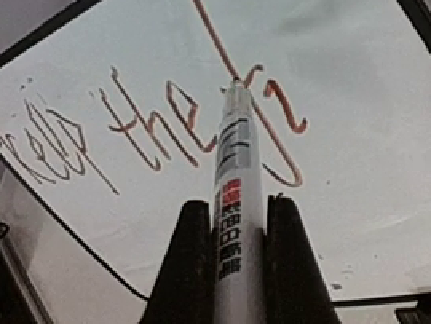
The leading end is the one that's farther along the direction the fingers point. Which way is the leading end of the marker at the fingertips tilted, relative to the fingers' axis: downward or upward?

down

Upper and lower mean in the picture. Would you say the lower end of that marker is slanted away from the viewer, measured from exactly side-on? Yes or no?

no

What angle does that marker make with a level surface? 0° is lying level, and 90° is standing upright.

32°

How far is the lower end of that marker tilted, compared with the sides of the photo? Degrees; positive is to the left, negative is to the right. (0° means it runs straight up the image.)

0

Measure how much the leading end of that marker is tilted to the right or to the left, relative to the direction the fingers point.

0°

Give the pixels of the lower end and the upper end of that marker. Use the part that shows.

<239, 323> and <239, 80>

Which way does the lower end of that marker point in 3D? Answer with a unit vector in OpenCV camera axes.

(-0.04, 0.44, -0.90)

